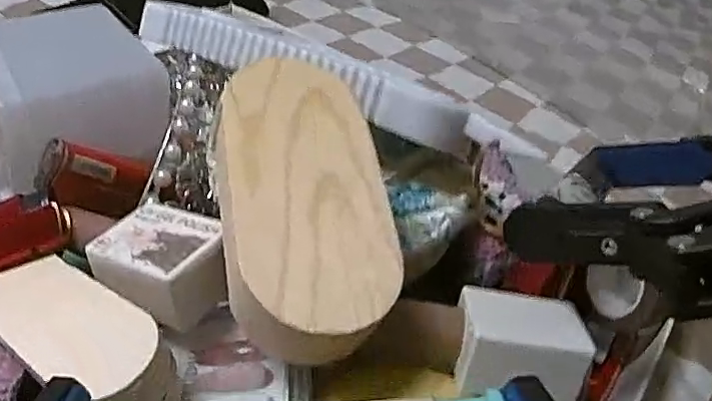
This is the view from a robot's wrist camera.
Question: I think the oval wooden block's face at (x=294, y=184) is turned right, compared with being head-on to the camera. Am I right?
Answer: Yes.

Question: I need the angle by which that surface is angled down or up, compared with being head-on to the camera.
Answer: Up by 33 degrees.

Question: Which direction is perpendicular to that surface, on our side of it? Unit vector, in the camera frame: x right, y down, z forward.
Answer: x=0.24, y=-0.52, z=-0.82

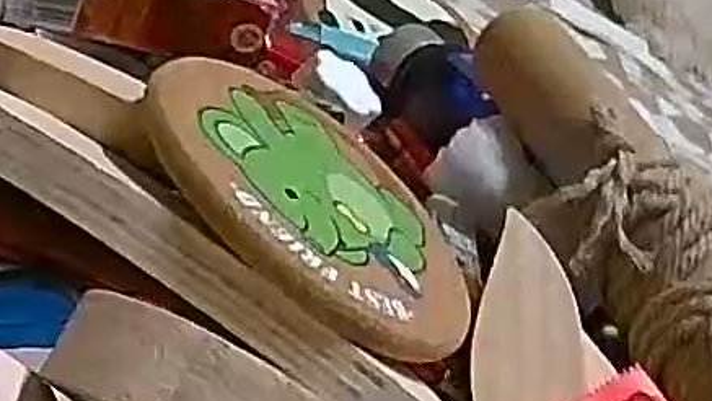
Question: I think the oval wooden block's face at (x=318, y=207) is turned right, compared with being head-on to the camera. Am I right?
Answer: Yes.

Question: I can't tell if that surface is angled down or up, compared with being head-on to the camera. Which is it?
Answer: Up.

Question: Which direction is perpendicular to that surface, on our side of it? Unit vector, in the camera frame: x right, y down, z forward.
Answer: x=0.62, y=-0.70, z=-0.37

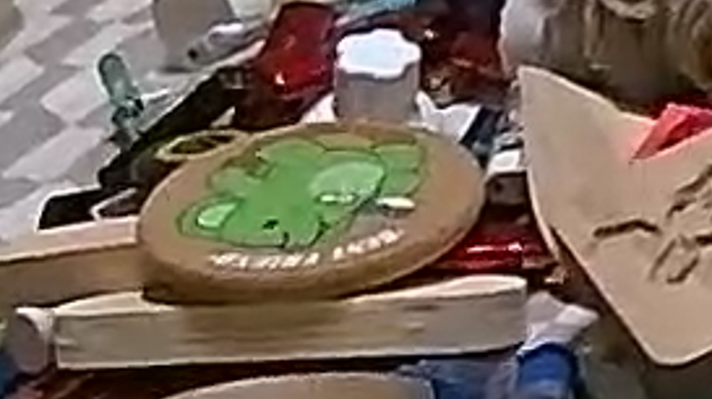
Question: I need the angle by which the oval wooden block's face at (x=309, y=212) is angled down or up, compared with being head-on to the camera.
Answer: Up by 64 degrees.

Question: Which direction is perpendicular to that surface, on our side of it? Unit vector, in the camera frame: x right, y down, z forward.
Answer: x=-0.10, y=-0.89, z=-0.44

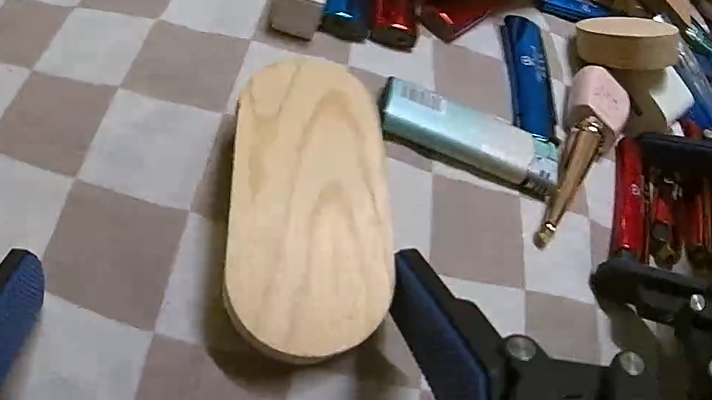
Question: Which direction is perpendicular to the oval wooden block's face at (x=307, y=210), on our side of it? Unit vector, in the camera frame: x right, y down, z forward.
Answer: x=0.28, y=-0.43, z=-0.86

